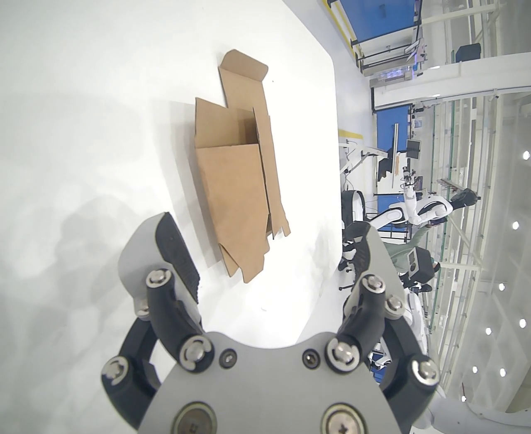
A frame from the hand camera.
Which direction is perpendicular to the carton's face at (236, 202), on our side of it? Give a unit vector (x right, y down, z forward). x=0.82, y=0.06, z=-0.57
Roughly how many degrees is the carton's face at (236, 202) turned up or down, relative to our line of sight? Down by 1 deg
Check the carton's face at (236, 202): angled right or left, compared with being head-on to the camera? Right
